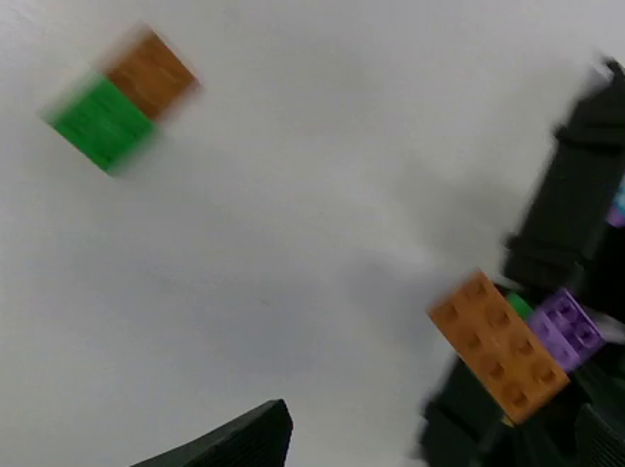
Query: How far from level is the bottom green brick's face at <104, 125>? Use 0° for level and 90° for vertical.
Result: 5°
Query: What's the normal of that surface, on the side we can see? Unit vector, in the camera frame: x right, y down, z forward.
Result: [0.42, 0.16, -0.90]
